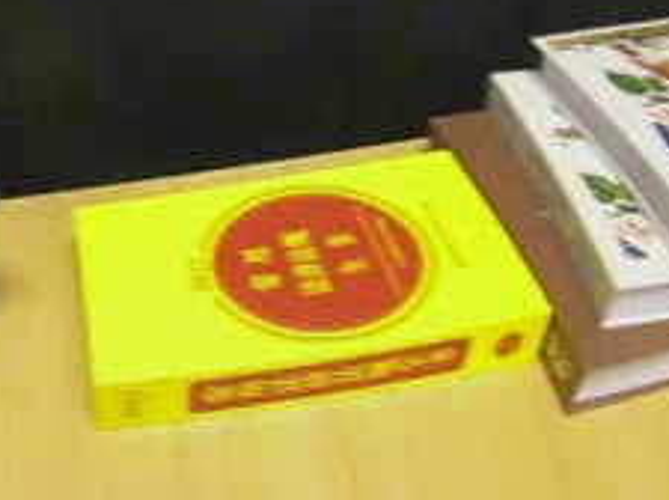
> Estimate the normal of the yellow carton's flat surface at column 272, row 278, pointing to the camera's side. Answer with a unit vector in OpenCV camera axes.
(0.06, -0.77, -0.63)
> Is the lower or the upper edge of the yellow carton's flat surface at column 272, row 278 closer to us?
the lower edge
